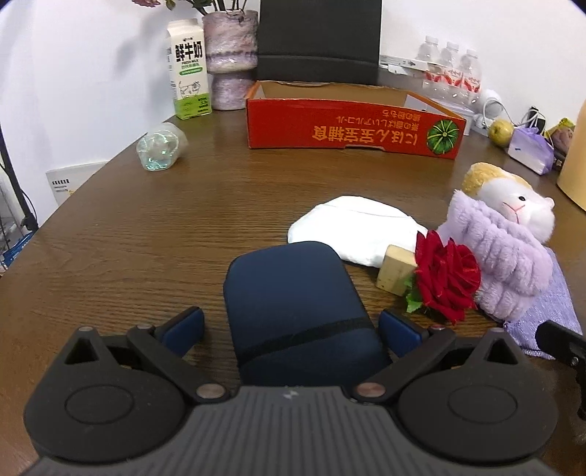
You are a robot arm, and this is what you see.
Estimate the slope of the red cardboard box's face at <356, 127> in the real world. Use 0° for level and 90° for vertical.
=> 88°
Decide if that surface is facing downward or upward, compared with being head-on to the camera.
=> Down
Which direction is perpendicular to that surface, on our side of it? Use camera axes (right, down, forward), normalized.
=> x=0.05, y=0.67, z=-0.74
